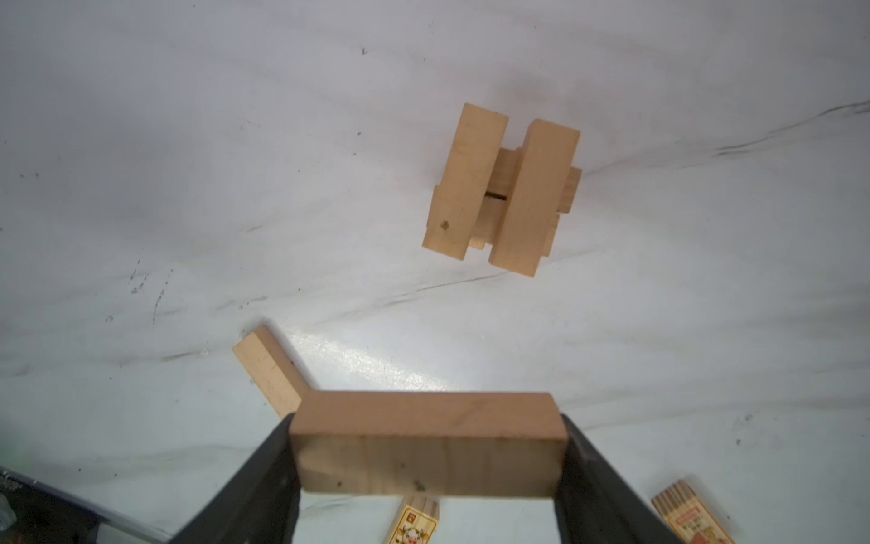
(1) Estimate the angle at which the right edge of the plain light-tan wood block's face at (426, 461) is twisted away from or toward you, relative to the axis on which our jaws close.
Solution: toward by 2 degrees
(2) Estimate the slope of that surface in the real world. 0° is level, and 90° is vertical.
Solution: 14 degrees
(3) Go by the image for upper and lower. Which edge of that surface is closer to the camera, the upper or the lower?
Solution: upper
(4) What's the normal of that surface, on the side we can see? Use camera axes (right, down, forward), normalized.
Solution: [0.01, 0.40, -0.92]
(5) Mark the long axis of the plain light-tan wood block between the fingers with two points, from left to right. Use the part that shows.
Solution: (286, 444) and (569, 448)
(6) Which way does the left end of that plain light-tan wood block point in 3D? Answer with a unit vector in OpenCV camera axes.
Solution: [-1.00, -0.01, -0.02]
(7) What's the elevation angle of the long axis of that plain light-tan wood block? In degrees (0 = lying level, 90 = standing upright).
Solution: 4 degrees
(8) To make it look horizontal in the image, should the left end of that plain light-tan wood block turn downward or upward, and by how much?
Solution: turn it down by 1 degree
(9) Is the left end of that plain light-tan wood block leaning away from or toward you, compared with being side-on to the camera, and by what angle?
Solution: 0 degrees
